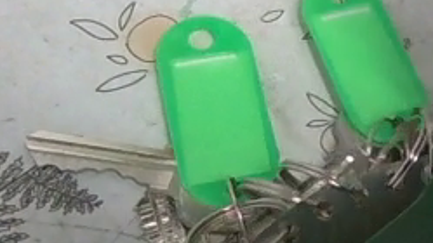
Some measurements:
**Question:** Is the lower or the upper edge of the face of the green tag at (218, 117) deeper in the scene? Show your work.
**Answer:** Normal (right, down, forward): [-0.04, -0.32, -0.95]
Result: the upper edge

